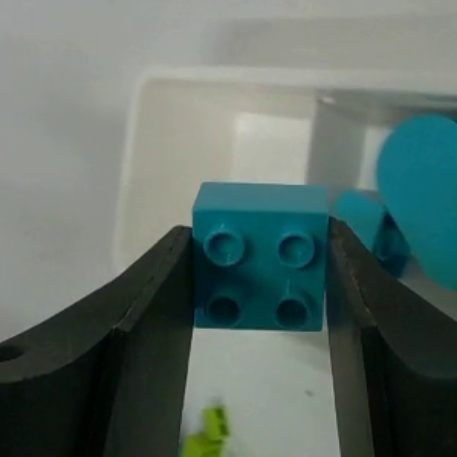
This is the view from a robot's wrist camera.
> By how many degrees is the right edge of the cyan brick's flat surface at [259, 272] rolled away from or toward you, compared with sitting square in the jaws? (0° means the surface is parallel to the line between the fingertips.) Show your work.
Normal (right, down, forward): x=-0.07, y=0.37, z=-0.93
Line between the fingertips: x=1.00, y=-0.01, z=-0.10
Result: Away by 1°.
